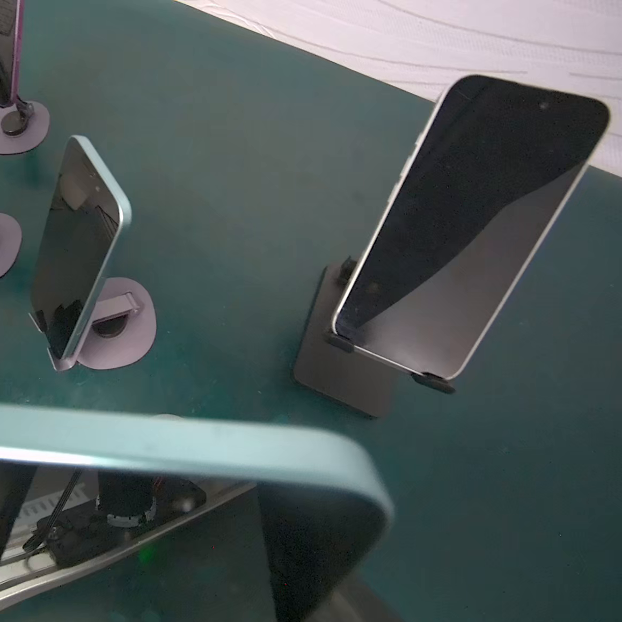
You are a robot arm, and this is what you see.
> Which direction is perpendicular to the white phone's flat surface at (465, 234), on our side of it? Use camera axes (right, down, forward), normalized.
(0.08, 0.16, -0.98)
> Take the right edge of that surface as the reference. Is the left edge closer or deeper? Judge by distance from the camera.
Closer
